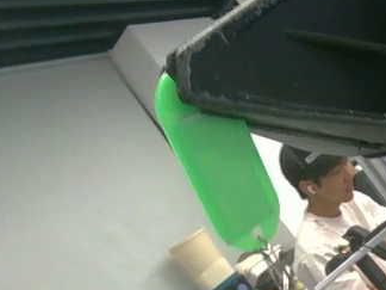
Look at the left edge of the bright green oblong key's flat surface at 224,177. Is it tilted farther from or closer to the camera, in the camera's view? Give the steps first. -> Normal (right, down, forward): x=0.37, y=-0.18, z=-0.91
Result: Closer.
